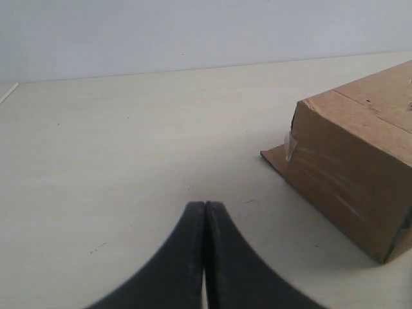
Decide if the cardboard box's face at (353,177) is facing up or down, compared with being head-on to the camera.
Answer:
Down
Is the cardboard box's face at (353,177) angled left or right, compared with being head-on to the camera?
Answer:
Left
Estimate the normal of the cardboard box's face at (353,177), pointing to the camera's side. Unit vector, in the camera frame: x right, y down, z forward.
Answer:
[-0.89, 0.27, -0.37]
